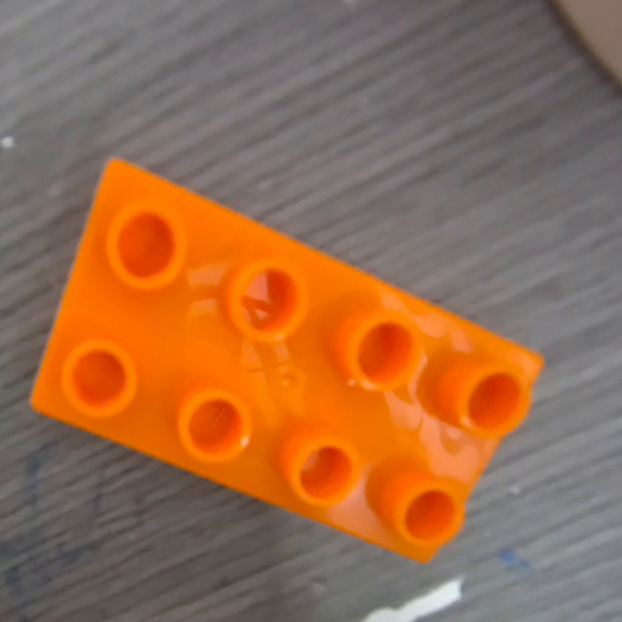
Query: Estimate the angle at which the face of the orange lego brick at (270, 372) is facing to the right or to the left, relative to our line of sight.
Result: right by 13°
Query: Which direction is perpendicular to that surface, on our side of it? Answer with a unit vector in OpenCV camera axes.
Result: [0.29, 0.06, -0.96]
